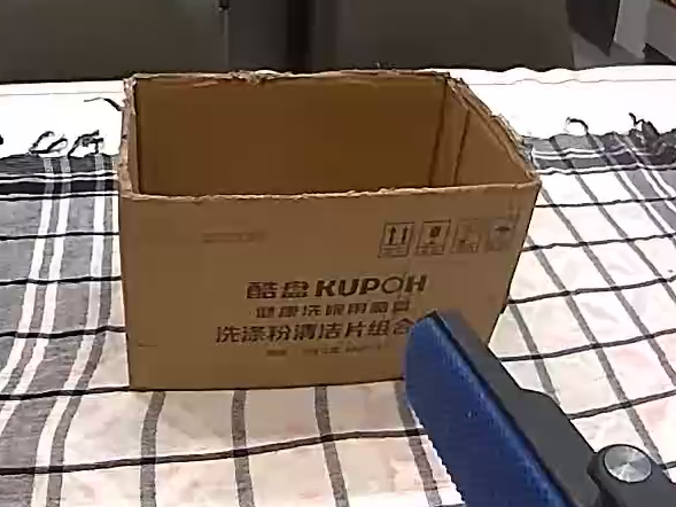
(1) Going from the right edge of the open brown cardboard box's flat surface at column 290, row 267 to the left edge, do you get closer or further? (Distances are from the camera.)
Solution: Closer.
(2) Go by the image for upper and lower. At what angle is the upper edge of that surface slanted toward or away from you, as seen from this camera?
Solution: 41° toward me.
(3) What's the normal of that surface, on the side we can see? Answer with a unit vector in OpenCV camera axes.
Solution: (0.19, 0.63, -0.75)
